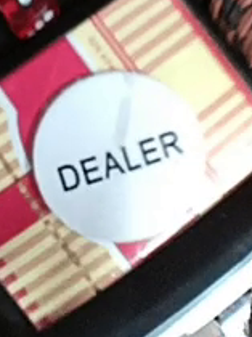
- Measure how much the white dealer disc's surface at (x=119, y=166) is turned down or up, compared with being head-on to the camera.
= 1 degree down
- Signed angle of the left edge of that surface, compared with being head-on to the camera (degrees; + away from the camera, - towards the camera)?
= -8
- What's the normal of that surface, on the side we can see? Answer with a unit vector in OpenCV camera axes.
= x=0.14, y=0.01, z=-0.99
